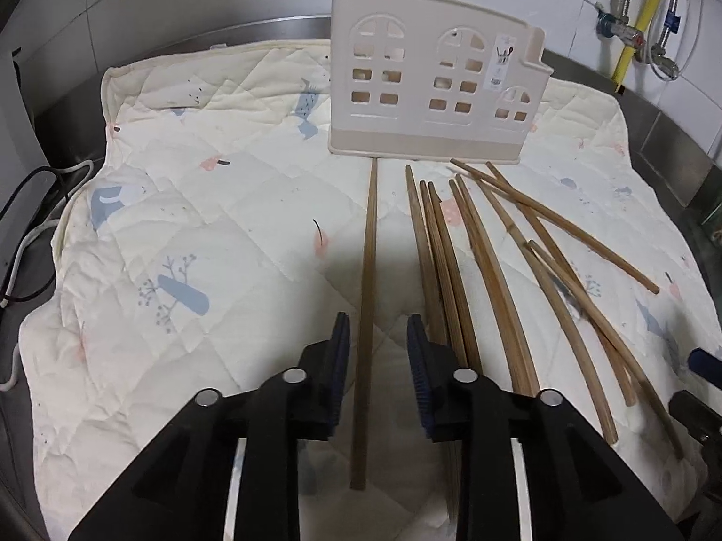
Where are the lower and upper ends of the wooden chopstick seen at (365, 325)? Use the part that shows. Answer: (357, 489) and (374, 158)
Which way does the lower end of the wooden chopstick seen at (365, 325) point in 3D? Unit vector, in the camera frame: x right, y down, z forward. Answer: [-0.06, 0.83, -0.55]
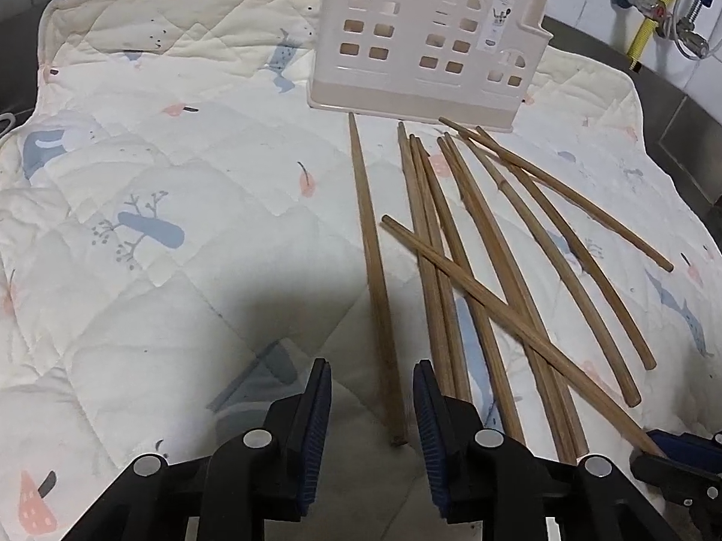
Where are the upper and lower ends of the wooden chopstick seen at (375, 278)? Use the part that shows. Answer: (350, 112) and (400, 444)
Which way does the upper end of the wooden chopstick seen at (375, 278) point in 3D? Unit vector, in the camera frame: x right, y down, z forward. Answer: [-0.10, -0.79, 0.60]
